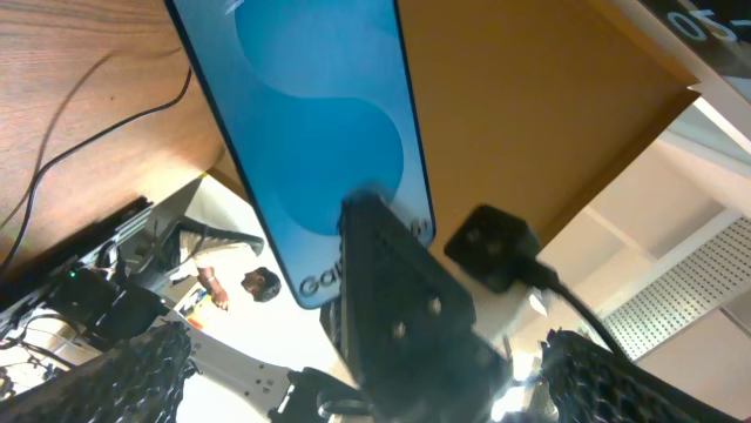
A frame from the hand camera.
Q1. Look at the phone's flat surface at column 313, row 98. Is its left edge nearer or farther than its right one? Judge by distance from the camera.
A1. nearer

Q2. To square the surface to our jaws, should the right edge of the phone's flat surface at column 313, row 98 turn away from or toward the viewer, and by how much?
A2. turn it 33 degrees toward the viewer

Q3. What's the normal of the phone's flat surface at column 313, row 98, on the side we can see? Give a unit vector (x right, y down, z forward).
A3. (0.53, 0.27, -0.80)

